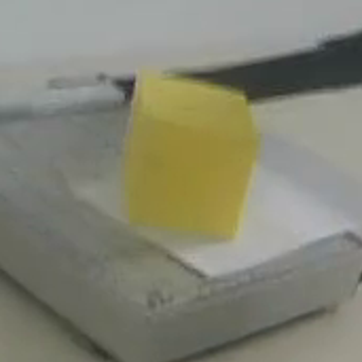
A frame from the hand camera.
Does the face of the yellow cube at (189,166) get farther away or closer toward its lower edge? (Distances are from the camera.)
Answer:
farther away
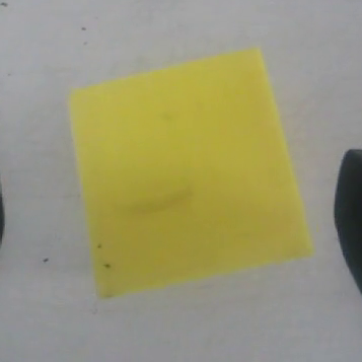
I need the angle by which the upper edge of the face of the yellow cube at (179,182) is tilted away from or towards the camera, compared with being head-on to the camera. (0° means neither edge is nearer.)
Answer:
away by 6°
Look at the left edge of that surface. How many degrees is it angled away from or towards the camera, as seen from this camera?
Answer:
away by 4°
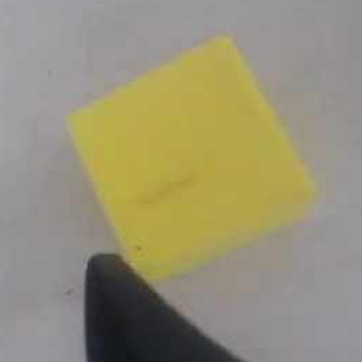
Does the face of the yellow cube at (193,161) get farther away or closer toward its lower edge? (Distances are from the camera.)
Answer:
closer
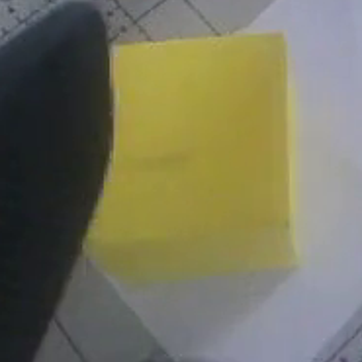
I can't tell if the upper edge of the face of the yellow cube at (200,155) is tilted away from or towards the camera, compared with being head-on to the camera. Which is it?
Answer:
away
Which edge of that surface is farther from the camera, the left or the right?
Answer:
left
